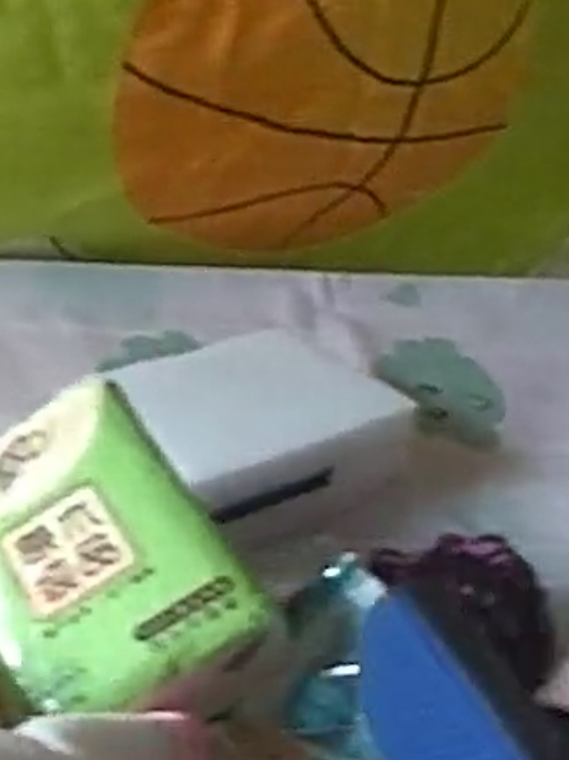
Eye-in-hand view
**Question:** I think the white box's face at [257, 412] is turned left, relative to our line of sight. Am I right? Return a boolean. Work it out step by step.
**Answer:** Normal (right, down, forward): (0.13, -0.87, -0.48)
Result: False

